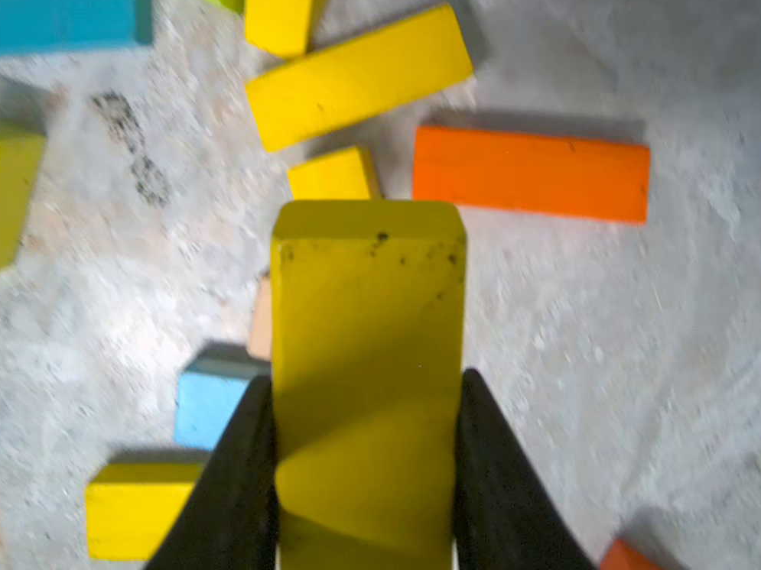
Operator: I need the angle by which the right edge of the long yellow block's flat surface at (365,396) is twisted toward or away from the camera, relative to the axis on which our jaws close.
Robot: 1 deg away
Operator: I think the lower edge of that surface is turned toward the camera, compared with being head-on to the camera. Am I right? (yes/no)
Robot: no
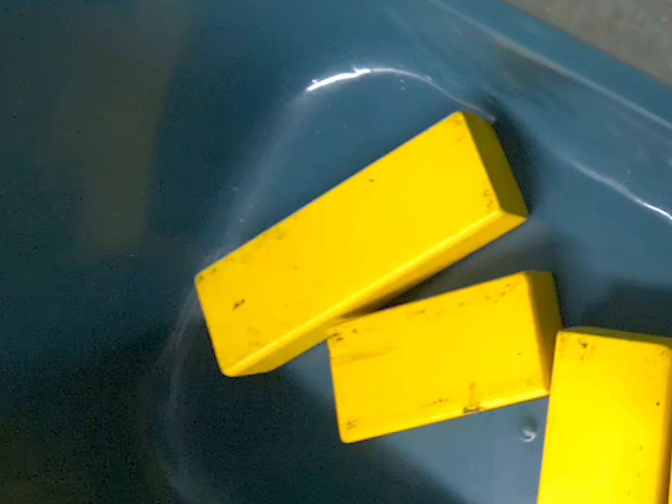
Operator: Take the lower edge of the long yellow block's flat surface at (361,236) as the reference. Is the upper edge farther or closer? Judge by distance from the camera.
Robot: farther
